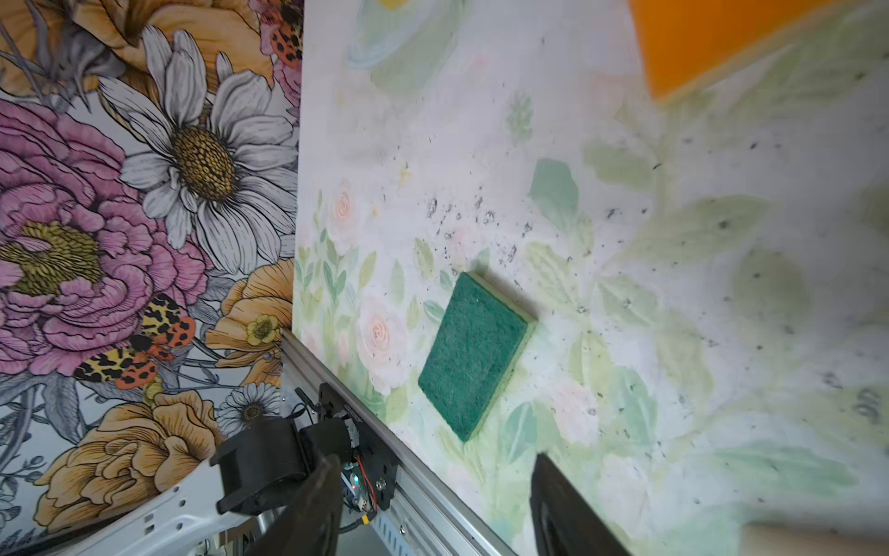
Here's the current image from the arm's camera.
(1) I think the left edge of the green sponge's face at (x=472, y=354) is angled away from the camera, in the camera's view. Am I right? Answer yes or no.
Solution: Yes
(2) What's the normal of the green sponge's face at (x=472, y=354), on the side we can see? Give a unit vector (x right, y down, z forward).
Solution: (-0.70, 0.02, -0.71)
